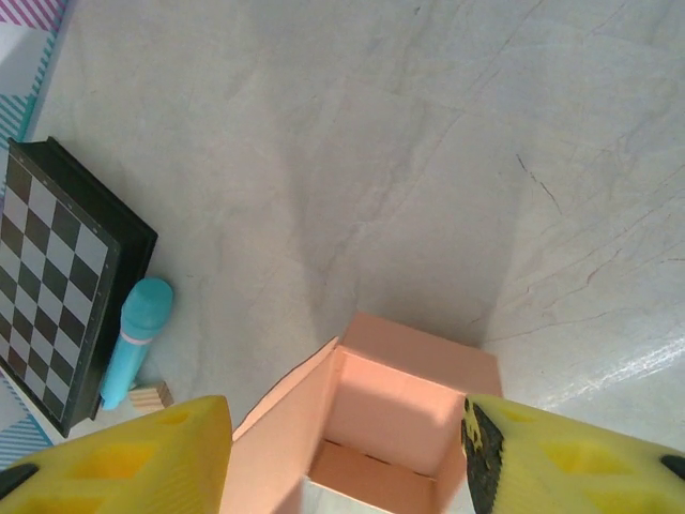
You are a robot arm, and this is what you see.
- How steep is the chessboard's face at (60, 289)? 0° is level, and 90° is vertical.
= 0 degrees
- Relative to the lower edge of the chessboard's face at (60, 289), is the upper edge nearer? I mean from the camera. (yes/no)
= Yes
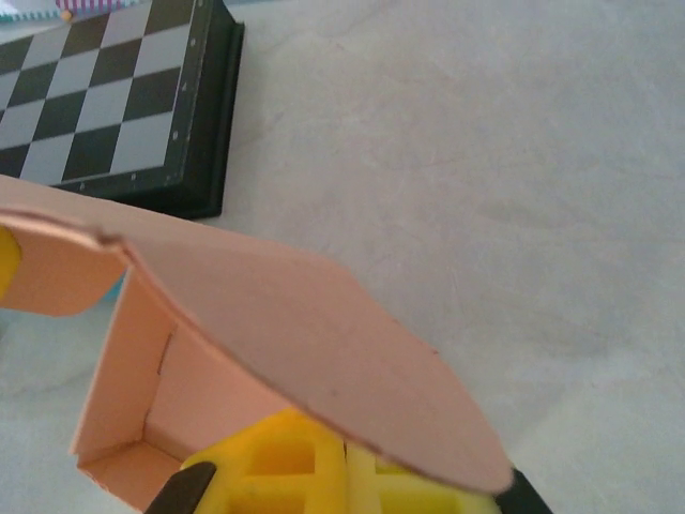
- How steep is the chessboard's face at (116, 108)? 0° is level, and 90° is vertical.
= 0 degrees
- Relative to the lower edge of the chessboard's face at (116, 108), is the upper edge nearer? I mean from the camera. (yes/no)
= No
